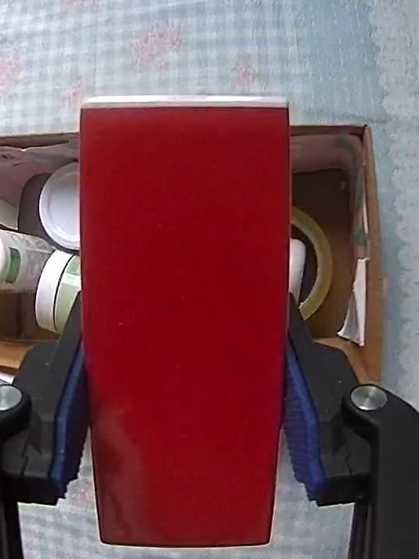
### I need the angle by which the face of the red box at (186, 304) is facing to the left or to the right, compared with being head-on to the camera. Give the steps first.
Normal (right, down, forward): x=0.00, y=0.21, z=-0.98
Result: to the left by 3 degrees

